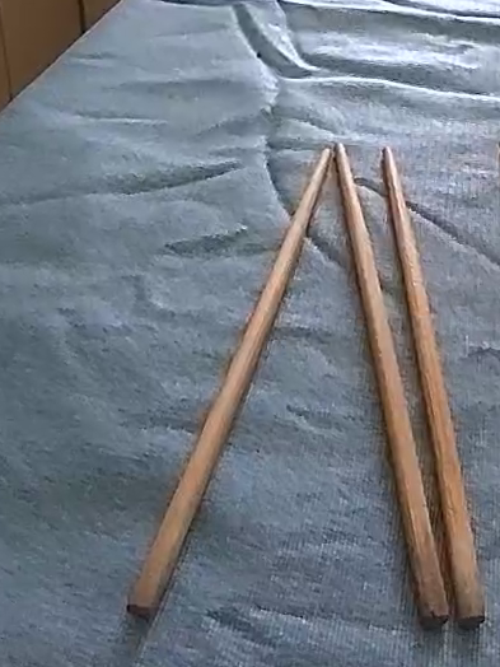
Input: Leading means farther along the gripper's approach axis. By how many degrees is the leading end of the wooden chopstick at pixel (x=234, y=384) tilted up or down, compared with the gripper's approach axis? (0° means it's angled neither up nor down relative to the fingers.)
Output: 16 degrees up
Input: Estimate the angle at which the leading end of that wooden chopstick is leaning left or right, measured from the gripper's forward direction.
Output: 18 degrees right
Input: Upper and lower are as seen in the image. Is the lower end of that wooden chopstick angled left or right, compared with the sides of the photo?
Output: left
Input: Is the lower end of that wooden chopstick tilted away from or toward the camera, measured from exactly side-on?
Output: toward the camera
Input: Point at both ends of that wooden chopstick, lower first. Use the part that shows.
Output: (x=135, y=614) and (x=328, y=150)
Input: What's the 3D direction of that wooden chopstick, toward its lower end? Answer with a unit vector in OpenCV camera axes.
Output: [-0.27, 0.66, -0.70]
